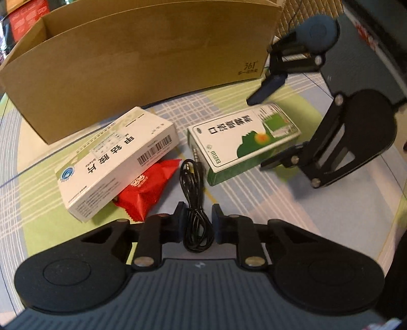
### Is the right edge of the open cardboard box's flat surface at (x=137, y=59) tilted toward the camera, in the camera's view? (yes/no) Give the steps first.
Normal (right, down, forward): x=0.43, y=0.83, z=-0.35
Result: no

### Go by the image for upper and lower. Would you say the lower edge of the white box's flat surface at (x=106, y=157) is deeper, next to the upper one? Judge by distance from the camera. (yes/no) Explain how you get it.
Normal (right, down, forward): x=-0.14, y=-0.65, z=-0.75
Result: no

